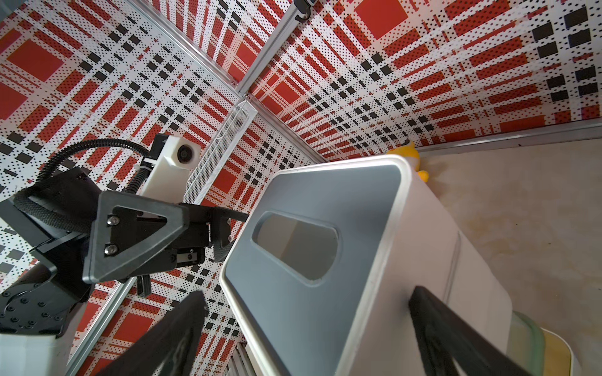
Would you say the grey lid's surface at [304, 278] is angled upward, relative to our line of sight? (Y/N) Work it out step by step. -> Normal (right, down, forward): (-0.73, -0.52, -0.44)
Result: Y
